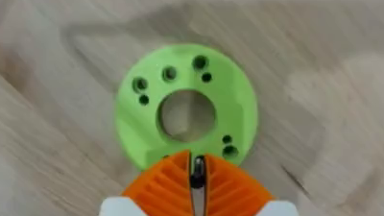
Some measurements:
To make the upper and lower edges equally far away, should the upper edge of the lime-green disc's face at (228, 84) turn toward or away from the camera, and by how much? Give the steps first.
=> Normal (right, down, forward): [0.00, 0.16, -0.99]
Result: Turn it away from the camera by 6 degrees.
